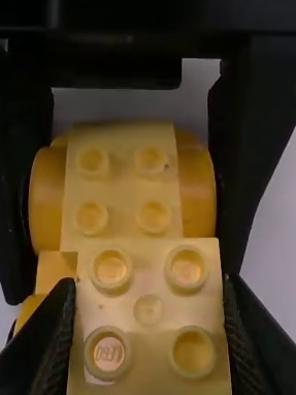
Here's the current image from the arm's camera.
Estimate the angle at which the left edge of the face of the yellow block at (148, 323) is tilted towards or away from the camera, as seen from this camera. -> Away by 1°
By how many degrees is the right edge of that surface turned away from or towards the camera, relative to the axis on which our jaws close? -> 0°
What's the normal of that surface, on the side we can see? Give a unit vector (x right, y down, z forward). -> x=-0.01, y=-0.33, z=-0.94
